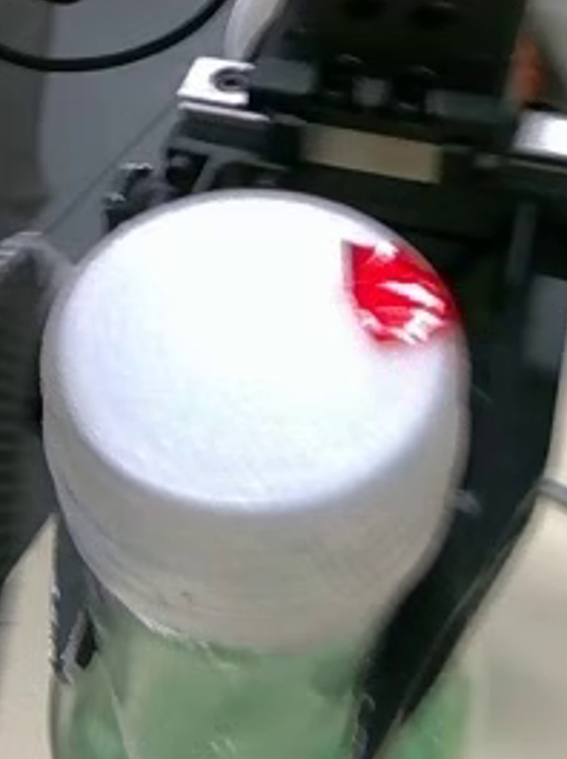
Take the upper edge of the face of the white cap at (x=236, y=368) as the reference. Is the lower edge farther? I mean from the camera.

nope

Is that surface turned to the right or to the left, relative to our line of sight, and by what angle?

to the right by 2°

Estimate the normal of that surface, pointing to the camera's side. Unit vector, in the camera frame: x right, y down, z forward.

(0.07, -0.51, -0.86)

